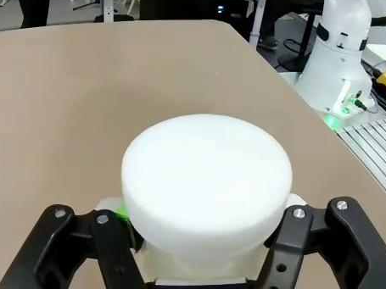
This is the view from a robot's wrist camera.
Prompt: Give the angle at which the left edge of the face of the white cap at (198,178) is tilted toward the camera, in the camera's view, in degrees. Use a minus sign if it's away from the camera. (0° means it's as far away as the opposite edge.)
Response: 0

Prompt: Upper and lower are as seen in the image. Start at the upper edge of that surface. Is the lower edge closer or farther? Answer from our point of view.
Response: Closer.

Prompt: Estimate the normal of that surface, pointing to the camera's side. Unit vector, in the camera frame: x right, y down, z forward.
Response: x=-0.01, y=-0.72, z=-0.69

